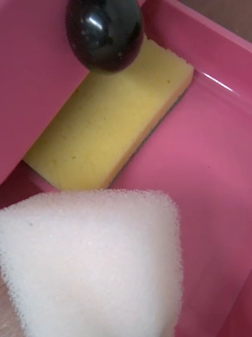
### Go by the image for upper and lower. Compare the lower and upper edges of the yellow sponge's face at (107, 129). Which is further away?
the upper edge

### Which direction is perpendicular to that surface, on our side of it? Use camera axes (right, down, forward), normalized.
x=-0.02, y=-0.33, z=-0.95

